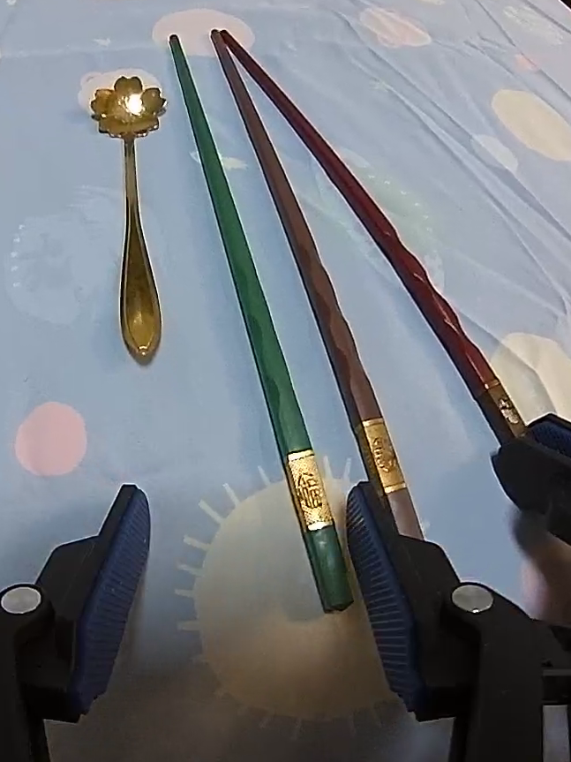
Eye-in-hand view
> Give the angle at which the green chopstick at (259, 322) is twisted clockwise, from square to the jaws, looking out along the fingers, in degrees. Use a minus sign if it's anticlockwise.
-18
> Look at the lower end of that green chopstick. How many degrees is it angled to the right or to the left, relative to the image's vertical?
16 degrees to the right
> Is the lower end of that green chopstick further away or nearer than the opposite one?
nearer
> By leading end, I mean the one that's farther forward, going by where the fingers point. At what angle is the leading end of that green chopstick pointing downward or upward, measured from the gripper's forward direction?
47 degrees upward
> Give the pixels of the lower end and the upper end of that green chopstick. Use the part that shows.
(341, 611) and (172, 36)
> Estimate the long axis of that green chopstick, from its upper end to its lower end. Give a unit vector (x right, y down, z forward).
(0.27, 0.89, -0.38)
